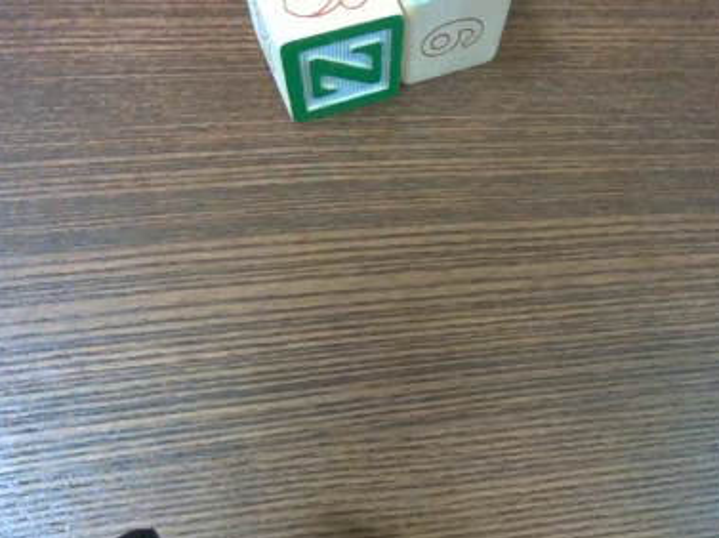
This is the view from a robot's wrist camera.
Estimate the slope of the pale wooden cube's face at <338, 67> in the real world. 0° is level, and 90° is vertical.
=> 90 degrees.
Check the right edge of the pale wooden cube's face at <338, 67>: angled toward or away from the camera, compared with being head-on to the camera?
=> Away.
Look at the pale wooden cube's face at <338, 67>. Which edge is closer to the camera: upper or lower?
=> Upper.
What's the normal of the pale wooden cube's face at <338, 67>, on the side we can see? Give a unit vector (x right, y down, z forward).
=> (0.36, 0.87, -0.34)
